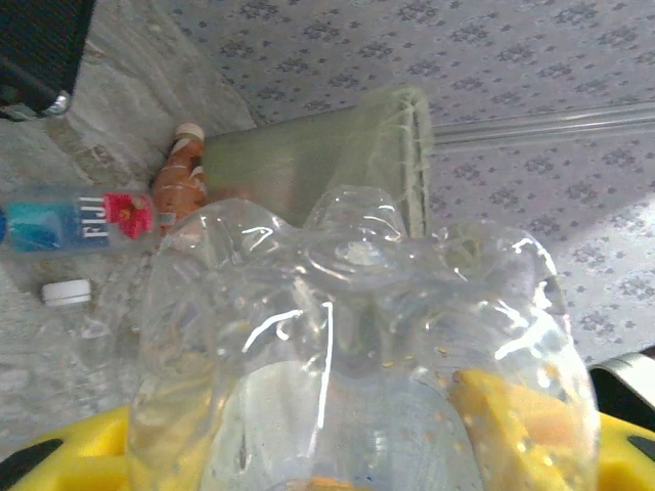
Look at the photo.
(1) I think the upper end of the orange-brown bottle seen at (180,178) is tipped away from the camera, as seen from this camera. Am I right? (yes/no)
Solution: Yes.
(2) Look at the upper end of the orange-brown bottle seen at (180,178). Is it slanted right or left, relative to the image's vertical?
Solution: Right.
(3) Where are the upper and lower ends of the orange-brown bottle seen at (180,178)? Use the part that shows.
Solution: (192,123) and (170,232)
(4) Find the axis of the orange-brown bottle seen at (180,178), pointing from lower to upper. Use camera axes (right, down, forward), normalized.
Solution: (-0.07, -0.81, 0.58)
